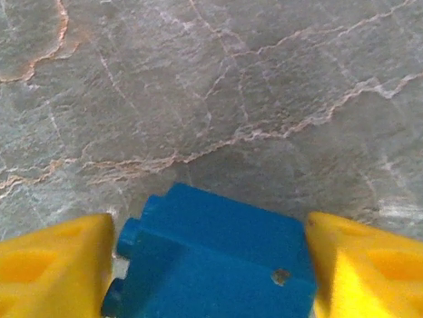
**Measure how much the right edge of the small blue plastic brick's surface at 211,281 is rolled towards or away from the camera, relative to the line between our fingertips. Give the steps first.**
Normal (right, down, forward): [-0.09, 0.12, -0.99]
Line between the fingertips: [1.00, 0.00, 0.00]
Result: Towards by 5°

